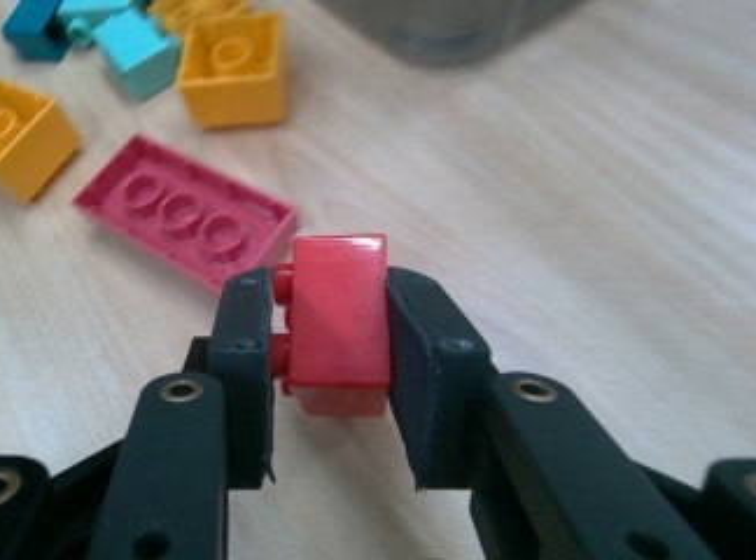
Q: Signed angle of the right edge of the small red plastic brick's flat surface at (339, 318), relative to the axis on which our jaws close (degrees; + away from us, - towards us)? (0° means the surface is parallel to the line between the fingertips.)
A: -4
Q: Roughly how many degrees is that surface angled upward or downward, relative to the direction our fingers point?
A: up by 38 degrees
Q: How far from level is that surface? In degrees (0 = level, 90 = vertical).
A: 9 degrees
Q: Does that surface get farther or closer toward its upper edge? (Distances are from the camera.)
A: farther
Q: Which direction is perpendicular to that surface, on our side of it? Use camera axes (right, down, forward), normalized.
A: [0.10, -0.35, -0.93]
